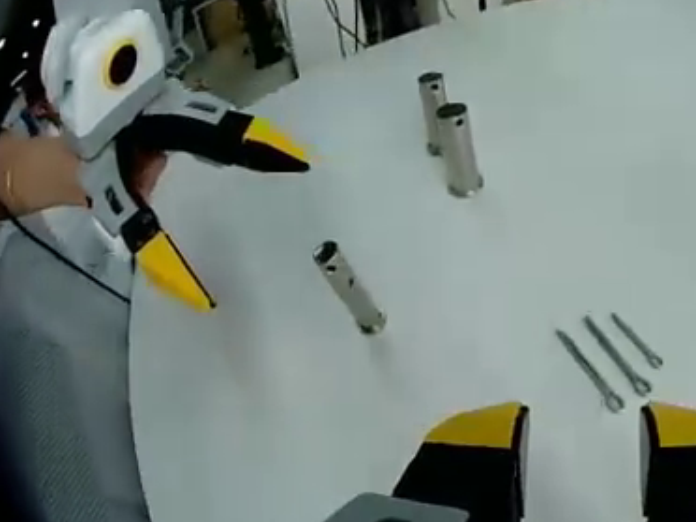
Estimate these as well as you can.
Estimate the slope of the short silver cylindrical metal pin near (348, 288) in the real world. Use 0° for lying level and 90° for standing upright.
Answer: 87 degrees
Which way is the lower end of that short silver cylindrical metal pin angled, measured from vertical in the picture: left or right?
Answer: Right
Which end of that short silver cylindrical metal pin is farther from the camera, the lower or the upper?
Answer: Lower
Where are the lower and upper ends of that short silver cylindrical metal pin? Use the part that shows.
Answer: (379, 331) and (319, 244)
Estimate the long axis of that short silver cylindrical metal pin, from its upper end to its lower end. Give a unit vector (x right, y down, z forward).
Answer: (0.41, 0.63, 0.66)
